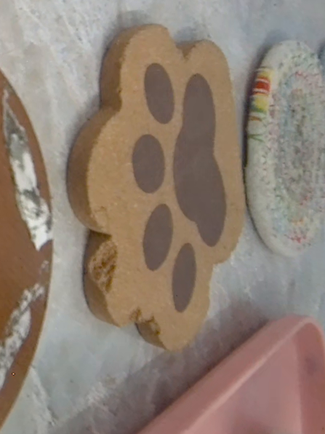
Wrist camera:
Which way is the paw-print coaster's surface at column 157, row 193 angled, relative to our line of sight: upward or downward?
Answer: downward
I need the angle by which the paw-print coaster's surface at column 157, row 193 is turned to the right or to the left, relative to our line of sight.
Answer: 66 deg to the right
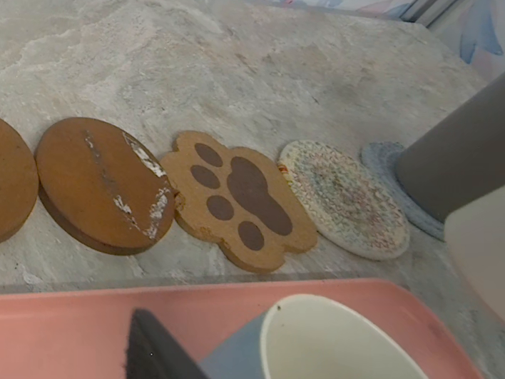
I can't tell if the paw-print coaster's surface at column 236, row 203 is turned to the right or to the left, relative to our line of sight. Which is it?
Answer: to the right
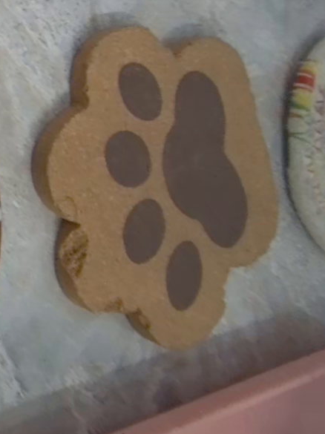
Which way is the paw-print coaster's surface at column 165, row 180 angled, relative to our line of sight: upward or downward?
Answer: downward
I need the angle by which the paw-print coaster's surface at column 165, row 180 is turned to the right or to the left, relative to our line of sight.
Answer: 56 deg to the right
